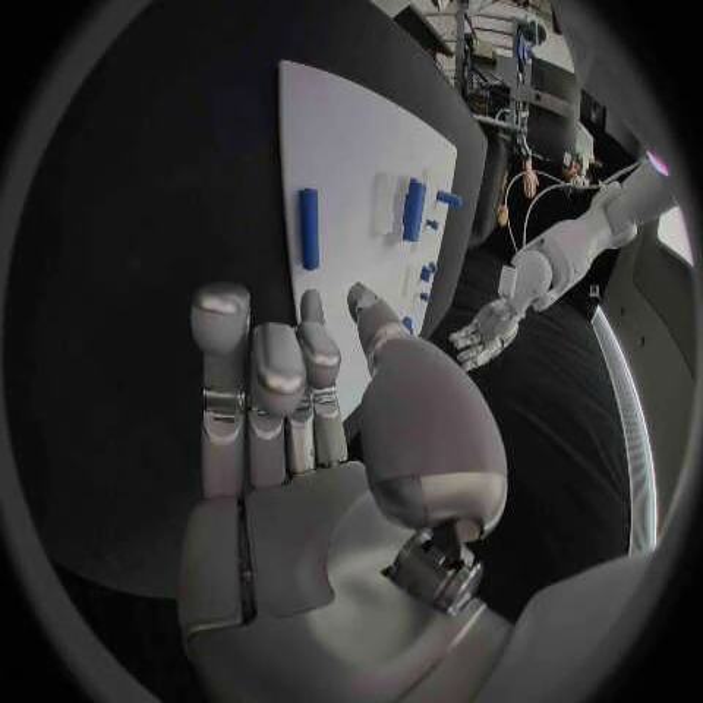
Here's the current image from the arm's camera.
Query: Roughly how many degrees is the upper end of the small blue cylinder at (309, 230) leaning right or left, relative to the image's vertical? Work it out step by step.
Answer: Ends: upper (307, 189); lower (311, 270)
Result: Left by 3 degrees
